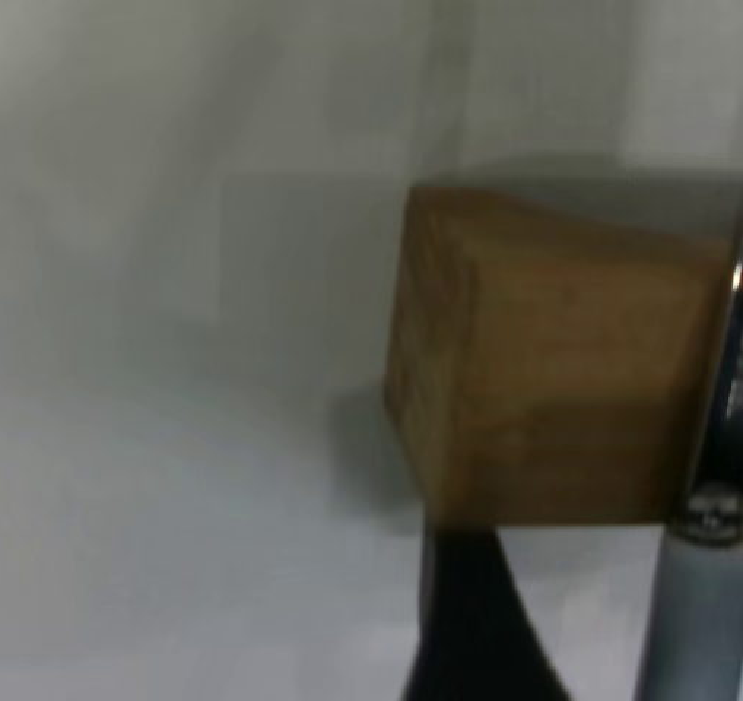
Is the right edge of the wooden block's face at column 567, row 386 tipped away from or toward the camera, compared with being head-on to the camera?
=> away
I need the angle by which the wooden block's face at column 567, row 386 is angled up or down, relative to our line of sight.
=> 27° down
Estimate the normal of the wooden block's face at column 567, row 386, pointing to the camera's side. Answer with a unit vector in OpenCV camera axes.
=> x=0.11, y=0.41, z=-0.91
